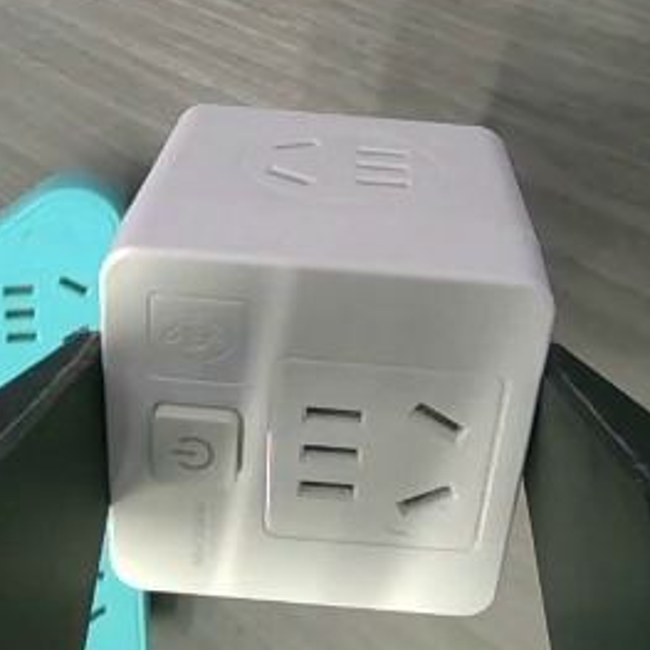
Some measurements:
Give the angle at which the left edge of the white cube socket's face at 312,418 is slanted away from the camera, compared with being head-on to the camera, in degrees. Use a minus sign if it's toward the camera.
6
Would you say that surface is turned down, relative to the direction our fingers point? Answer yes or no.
No.
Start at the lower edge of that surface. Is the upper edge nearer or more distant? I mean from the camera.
Nearer.
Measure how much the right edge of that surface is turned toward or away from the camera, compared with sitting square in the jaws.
Toward the camera by 4 degrees.
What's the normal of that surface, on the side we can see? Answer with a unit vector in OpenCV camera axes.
[-0.08, 0.43, -0.90]
